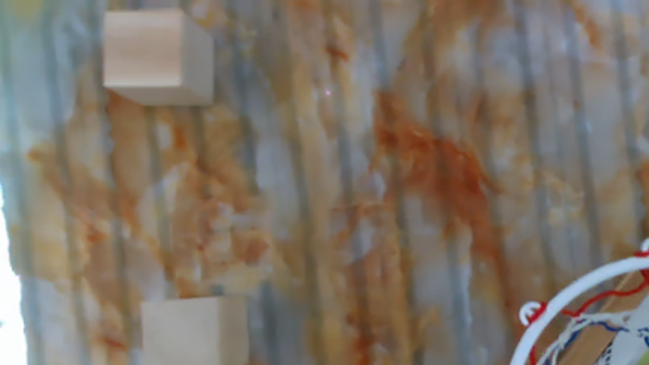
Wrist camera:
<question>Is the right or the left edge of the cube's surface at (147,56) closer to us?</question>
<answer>right</answer>
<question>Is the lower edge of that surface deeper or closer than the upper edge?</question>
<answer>closer</answer>
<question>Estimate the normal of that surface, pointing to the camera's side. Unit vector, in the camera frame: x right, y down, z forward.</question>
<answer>(-0.31, -0.17, -0.93)</answer>
